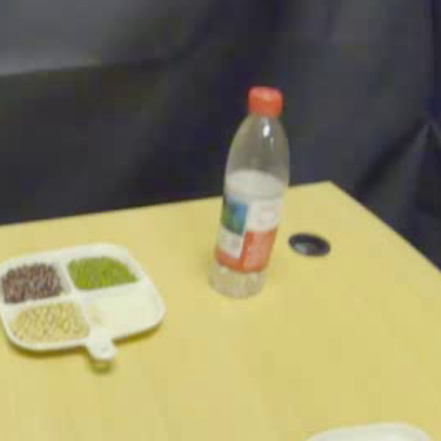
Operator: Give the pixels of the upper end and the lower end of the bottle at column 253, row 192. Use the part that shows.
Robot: column 264, row 86 and column 231, row 296
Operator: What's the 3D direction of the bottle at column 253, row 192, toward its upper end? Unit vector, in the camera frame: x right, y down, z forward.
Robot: x=0.15, y=-0.92, z=-0.35
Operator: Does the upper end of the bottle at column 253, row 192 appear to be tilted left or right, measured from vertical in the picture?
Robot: right
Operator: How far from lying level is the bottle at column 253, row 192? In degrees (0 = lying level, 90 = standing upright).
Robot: 82 deg
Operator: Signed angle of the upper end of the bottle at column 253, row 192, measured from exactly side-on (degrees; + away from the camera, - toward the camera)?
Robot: -18
